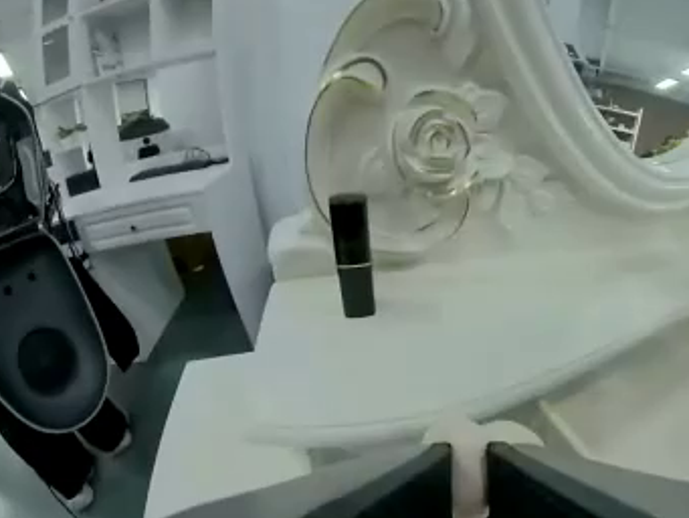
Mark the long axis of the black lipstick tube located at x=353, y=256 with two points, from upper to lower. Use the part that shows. x=346, y=193 and x=361, y=317
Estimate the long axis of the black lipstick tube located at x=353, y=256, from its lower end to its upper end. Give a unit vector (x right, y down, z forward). x=-0.12, y=-0.90, z=-0.43
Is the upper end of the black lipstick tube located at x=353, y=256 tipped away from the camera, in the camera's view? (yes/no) no
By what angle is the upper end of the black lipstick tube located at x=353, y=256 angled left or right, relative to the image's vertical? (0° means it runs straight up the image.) left by 7°
